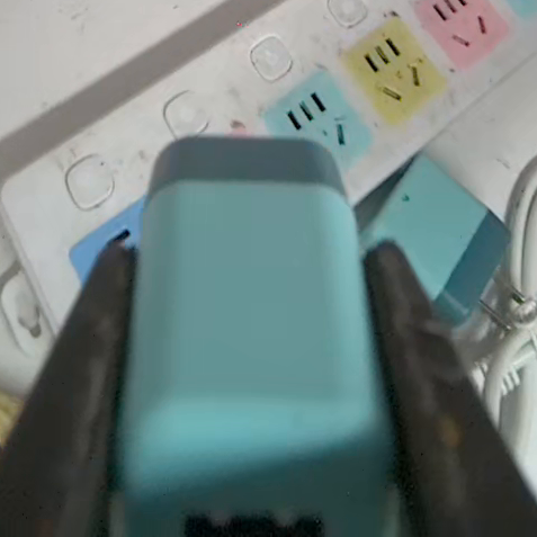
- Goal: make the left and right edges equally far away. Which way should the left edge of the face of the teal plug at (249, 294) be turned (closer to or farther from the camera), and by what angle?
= Turn it farther from the camera by 3°
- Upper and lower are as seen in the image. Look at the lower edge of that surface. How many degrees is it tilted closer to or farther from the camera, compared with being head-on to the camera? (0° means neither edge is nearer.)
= Closer by 47°
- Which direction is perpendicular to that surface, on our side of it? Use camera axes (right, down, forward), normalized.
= x=0.04, y=-0.75, z=-0.66
